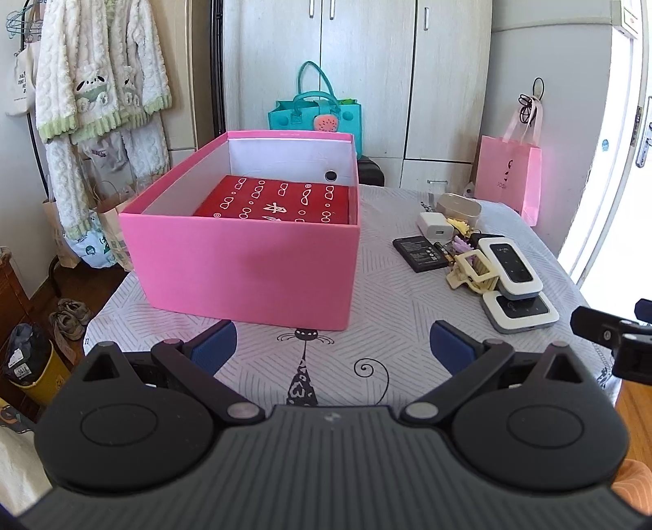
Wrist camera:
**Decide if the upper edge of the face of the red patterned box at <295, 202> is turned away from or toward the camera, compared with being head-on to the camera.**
Away

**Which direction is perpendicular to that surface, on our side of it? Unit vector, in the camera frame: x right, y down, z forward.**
(0.07, -0.69, -0.72)

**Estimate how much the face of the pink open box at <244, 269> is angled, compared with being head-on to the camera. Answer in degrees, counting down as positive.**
41

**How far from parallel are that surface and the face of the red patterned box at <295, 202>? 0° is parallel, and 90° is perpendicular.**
82°

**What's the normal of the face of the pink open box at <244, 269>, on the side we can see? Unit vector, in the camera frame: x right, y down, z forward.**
(-0.07, 0.62, -0.79)

